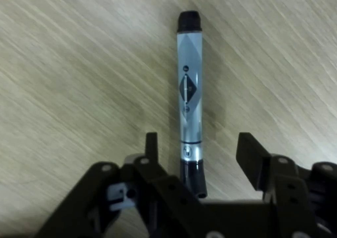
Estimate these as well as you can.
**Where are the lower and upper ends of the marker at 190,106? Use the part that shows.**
192,197 and 189,10

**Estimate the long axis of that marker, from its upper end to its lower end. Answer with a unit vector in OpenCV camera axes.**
[0.04, 0.96, 0.27]

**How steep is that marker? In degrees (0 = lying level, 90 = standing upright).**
1°.

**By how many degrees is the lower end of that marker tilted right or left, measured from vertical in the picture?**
Right by 1°.

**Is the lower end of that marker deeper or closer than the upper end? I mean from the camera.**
Deeper.

